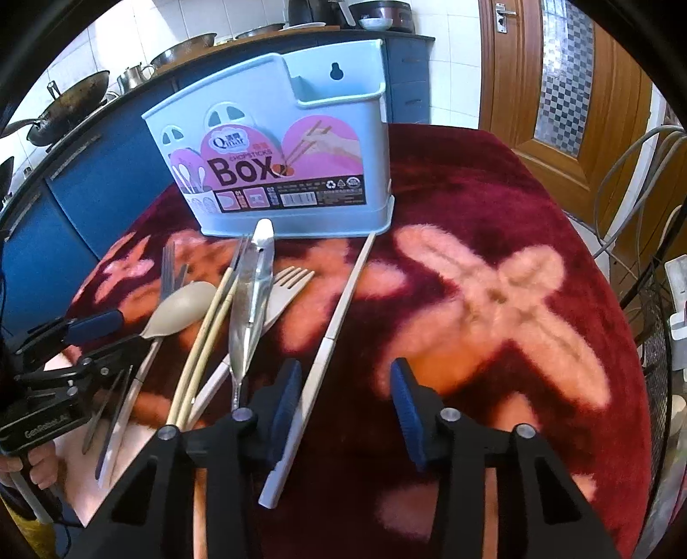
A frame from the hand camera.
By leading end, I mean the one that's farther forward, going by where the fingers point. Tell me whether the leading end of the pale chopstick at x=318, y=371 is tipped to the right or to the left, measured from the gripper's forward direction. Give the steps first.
Ends: upper x=370, y=231; lower x=267, y=507
Axis, lower to upper (right, down, forward): [0.29, -0.72, 0.63]
Fingers: [0.00, -0.18, 0.98]
Result: right
